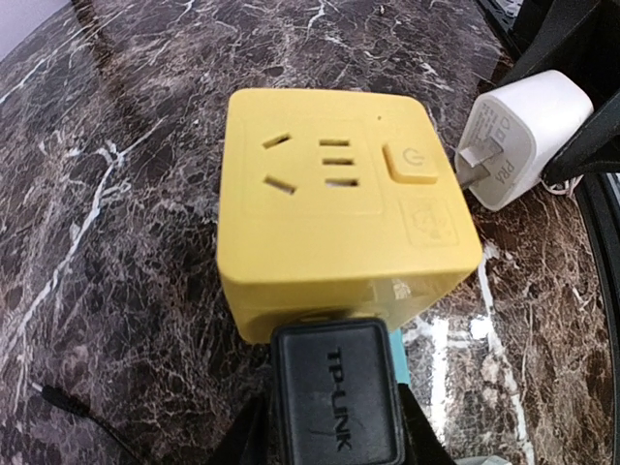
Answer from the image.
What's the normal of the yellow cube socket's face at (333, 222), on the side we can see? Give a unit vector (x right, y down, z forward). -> (0.10, -0.48, -0.87)
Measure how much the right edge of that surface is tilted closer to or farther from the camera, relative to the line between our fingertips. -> 6° farther.
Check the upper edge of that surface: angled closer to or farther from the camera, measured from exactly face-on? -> Farther.
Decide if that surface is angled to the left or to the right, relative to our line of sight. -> Right.
